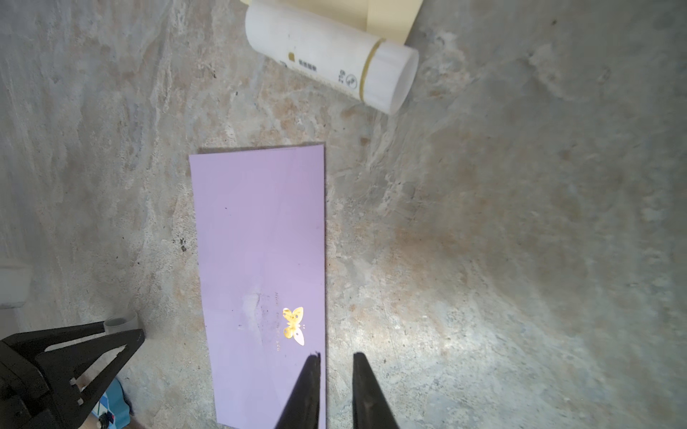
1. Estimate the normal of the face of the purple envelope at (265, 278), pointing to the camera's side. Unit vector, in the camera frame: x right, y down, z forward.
[-0.37, 0.09, -0.93]
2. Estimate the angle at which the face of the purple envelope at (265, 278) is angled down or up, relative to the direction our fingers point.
17° up
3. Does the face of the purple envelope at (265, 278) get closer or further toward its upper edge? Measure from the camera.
closer
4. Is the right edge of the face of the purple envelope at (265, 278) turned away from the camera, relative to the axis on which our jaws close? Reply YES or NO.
NO
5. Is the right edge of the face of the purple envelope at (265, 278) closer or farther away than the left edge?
closer
